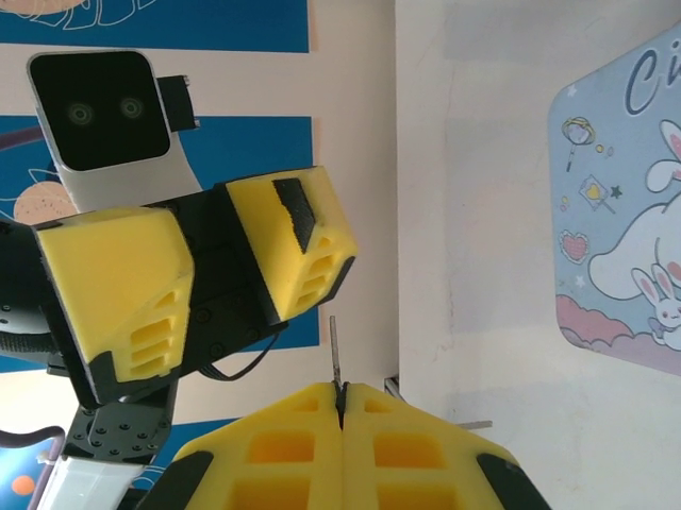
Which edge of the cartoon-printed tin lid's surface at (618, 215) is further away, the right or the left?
the left edge
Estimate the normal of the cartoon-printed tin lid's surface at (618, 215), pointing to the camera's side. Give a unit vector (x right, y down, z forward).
(-0.98, 0.06, -0.19)
